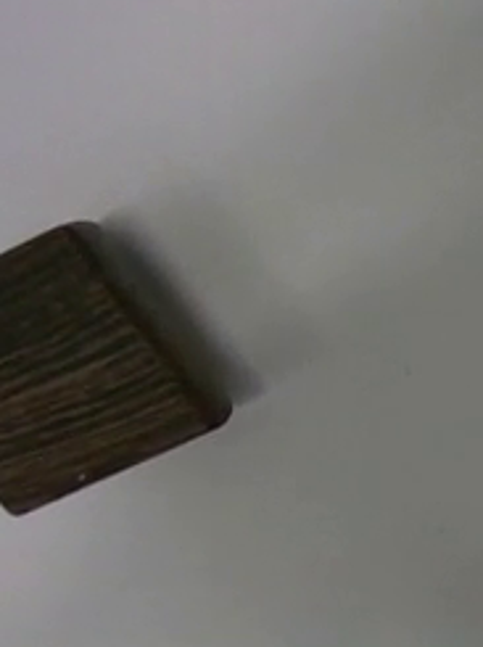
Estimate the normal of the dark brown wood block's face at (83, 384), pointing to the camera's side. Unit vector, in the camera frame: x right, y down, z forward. (-0.46, 0.28, -0.84)
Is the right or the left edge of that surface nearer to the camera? the right edge
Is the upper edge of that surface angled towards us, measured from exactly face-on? yes
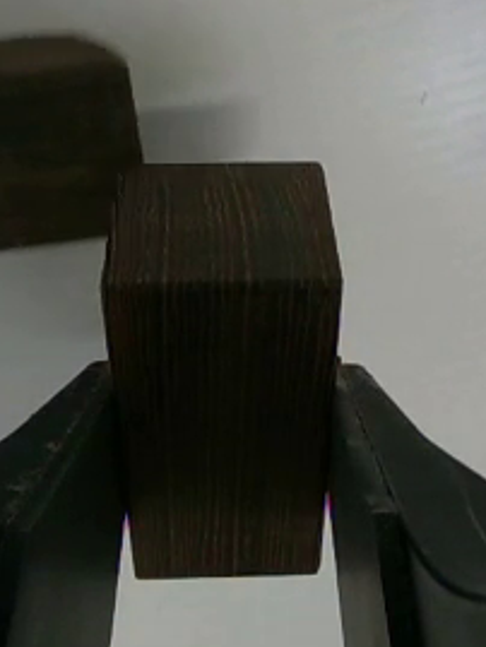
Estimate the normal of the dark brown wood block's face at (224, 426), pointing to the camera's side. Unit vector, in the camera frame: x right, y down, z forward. (0.03, 0.63, -0.77)
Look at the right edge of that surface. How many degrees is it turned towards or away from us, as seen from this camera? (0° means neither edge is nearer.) 1° away from us
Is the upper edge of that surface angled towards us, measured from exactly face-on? yes
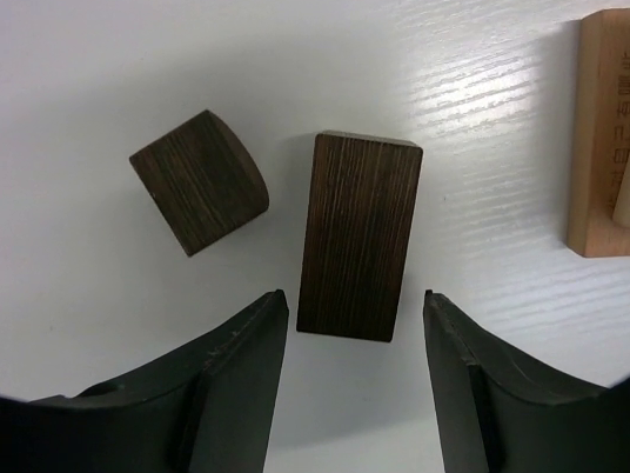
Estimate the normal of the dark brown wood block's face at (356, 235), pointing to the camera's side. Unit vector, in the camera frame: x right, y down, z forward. (-0.11, 0.24, -0.96)
